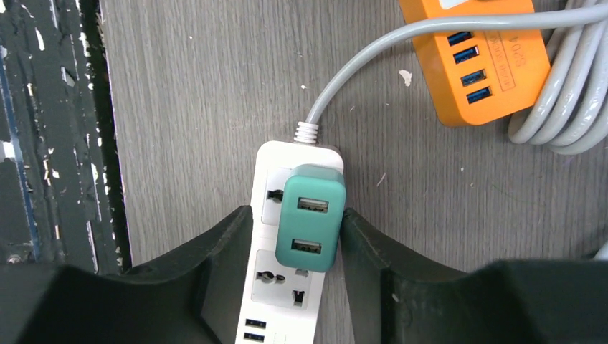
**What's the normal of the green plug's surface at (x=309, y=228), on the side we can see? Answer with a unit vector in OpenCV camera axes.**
[-0.08, 0.13, -0.99]

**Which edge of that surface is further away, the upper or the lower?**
Lower

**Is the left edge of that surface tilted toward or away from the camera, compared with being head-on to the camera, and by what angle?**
Away by 4°

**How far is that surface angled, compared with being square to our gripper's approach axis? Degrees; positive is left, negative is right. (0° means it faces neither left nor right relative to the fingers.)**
7

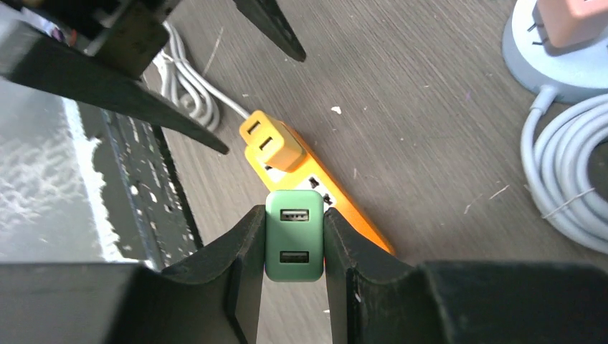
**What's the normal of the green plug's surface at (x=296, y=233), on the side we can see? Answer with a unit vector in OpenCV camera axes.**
[0.03, -0.06, -1.00]

